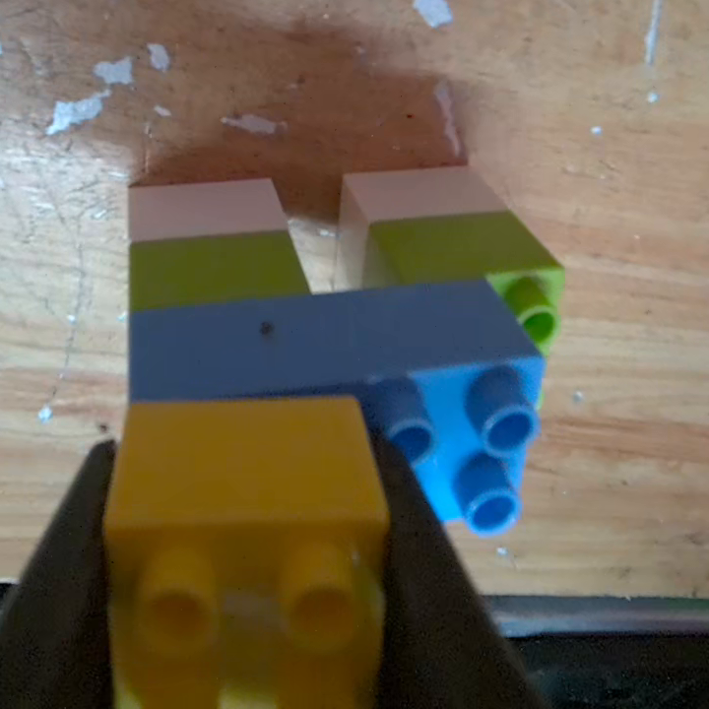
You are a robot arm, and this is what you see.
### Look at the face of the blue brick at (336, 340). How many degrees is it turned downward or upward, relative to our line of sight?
up by 47 deg

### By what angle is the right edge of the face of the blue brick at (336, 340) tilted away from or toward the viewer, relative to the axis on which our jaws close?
0 deg

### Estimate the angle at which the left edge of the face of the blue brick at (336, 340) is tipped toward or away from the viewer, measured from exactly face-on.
toward by 6 deg

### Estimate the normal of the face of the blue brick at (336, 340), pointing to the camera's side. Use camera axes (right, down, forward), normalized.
(0.08, -0.72, -0.69)

